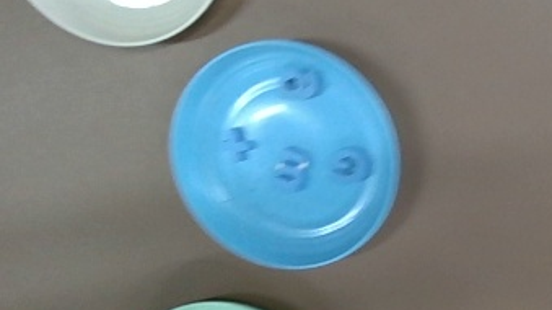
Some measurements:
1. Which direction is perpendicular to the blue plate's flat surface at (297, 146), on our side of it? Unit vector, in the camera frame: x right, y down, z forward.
x=-0.41, y=0.18, z=-0.90
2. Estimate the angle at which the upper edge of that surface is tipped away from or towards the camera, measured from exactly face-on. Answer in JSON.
{"direction": "towards", "degrees": 10}
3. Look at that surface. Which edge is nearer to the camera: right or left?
the right edge
